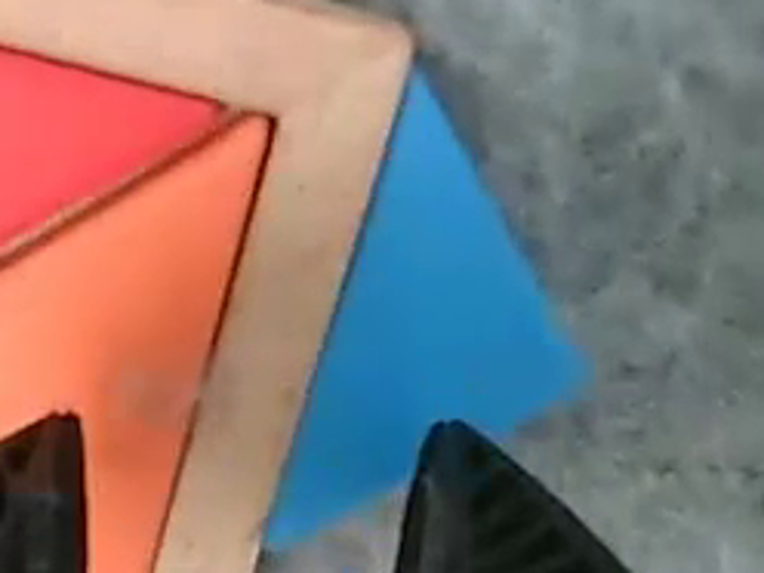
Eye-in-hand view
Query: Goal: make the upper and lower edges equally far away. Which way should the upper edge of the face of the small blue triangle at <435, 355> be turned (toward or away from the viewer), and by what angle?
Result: turn it 23 degrees away from the viewer
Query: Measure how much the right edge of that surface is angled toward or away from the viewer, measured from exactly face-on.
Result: 10 degrees away
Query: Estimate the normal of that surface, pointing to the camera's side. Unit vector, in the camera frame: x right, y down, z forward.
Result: x=0.13, y=0.34, z=-0.93
